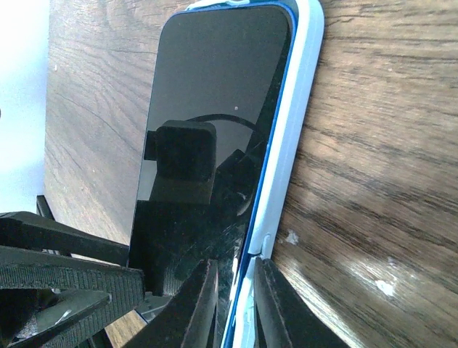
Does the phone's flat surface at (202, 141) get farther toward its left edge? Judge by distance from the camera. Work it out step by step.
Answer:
Normal (right, down, forward): (-0.65, 0.03, -0.76)
Result: Yep.
